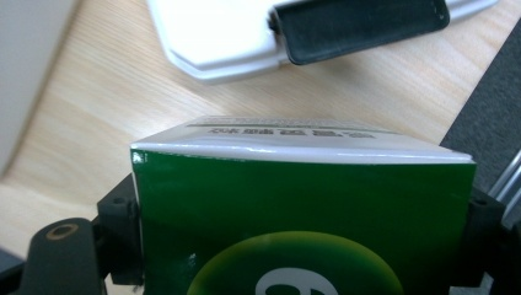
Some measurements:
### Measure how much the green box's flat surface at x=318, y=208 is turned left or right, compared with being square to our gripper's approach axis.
0 degrees

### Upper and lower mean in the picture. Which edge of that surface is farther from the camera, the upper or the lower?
lower

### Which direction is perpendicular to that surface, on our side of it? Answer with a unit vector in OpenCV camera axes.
(0.01, 0.17, -0.99)

